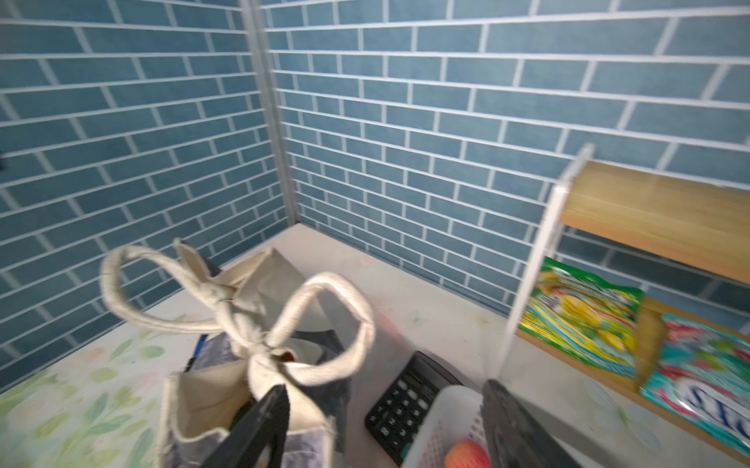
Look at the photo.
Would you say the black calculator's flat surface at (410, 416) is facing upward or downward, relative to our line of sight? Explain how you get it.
Normal (right, down, forward): [-0.12, -0.78, -0.62]
Result: up
